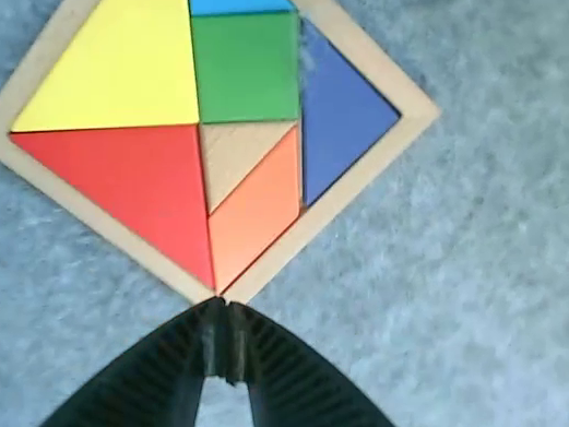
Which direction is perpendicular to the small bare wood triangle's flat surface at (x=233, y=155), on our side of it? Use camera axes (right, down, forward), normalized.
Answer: (0.07, 0.39, -0.92)
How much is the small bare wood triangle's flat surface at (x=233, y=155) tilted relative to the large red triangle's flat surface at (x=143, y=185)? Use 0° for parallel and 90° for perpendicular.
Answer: 1°.
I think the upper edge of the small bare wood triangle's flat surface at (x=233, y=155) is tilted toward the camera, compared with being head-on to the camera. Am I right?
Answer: Yes.
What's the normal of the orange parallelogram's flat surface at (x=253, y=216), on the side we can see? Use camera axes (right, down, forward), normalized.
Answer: (0.08, 0.39, -0.92)
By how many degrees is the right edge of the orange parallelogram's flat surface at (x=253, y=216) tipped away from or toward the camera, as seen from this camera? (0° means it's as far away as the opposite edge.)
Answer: 1° away from the camera.
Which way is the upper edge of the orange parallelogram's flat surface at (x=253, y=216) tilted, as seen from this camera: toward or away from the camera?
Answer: Toward the camera.
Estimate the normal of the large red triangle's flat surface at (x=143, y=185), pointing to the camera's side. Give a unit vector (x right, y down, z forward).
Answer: (0.05, 0.39, -0.92)
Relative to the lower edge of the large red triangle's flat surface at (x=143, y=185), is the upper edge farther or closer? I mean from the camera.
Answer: Closer.
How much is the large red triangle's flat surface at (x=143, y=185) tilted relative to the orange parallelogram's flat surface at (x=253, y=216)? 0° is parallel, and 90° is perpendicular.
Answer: 2°.
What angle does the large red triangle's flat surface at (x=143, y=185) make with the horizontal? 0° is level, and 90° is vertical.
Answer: 1°.
